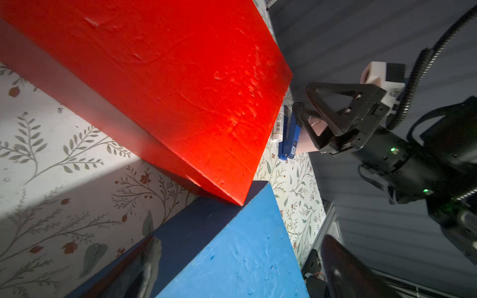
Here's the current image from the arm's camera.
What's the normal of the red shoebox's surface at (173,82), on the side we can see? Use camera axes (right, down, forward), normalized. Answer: (0.67, -0.11, -0.73)
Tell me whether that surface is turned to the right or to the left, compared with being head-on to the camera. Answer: right
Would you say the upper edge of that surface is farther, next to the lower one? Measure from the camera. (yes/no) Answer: yes
